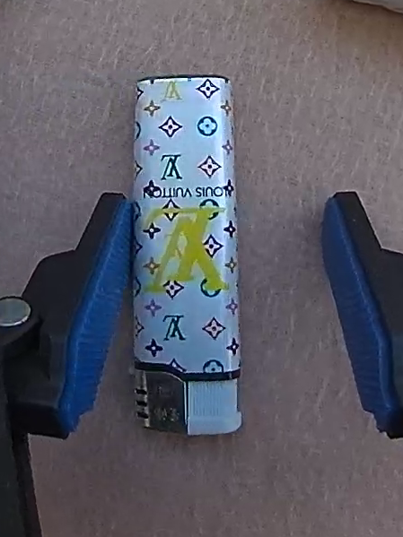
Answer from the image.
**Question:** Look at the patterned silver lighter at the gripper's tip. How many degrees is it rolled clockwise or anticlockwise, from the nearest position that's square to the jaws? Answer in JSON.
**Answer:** {"direction": "none", "degrees": 0}

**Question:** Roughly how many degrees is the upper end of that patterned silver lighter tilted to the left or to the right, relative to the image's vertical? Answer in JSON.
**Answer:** {"direction": "right", "degrees": 1}

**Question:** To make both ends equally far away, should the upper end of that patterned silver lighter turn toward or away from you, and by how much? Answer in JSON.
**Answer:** {"turn": "away", "degrees": 1}

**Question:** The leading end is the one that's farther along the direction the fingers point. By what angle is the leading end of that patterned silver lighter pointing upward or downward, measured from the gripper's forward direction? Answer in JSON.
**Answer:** {"direction": "up", "degrees": 56}

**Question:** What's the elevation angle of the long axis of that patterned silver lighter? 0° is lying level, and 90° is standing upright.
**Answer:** 1 deg

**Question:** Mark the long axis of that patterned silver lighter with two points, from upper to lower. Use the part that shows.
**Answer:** (x=188, y=76) and (x=185, y=435)

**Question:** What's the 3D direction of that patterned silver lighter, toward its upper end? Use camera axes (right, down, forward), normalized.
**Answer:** [0.01, -1.00, -0.04]

